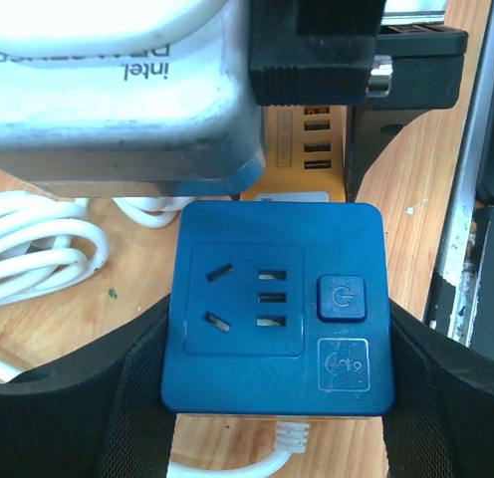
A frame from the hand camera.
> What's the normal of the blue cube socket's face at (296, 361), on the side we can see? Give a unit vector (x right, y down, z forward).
[-0.08, -0.40, -0.91]
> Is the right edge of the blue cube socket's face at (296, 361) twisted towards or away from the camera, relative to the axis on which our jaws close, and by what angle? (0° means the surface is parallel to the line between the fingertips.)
0°.
